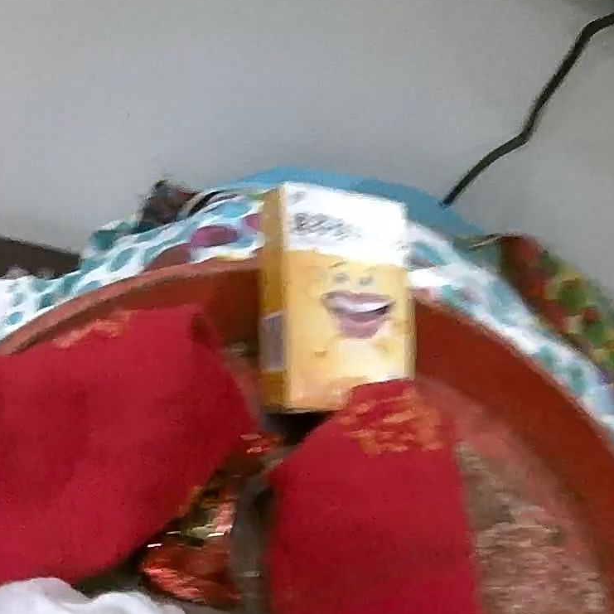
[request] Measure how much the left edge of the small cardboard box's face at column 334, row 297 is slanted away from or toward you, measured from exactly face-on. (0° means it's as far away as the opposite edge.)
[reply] 24° toward
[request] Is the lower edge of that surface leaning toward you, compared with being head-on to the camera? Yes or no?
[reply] yes
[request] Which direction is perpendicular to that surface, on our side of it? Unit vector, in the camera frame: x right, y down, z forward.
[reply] [0.35, -0.17, -0.92]
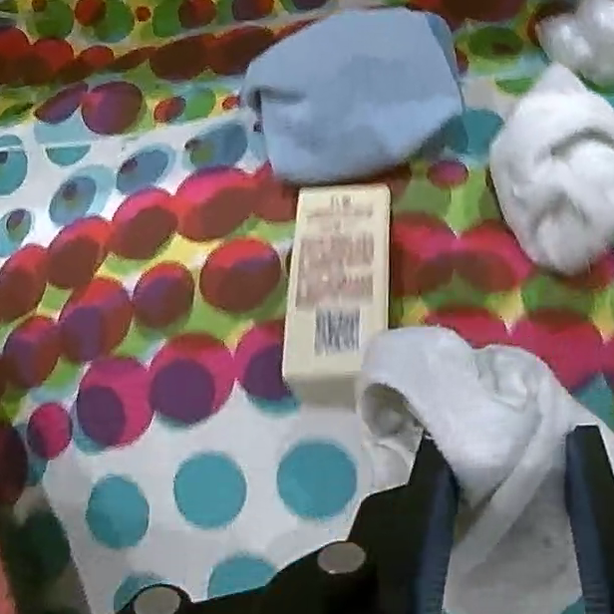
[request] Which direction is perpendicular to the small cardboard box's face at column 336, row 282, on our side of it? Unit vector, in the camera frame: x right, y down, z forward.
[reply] [-0.20, -0.43, -0.88]
